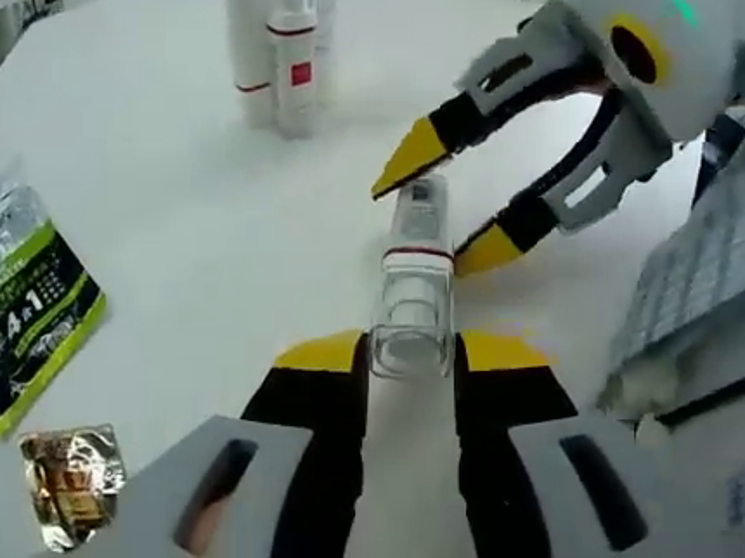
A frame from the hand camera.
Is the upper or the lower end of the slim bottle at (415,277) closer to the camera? The lower end
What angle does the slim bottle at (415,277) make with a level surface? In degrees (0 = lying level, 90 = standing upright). 14°
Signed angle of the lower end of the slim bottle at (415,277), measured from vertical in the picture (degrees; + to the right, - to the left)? -3
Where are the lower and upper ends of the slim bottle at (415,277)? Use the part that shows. (410,379) and (420,173)
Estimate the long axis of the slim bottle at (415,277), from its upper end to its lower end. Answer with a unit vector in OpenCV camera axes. x=-0.13, y=0.66, z=-0.74
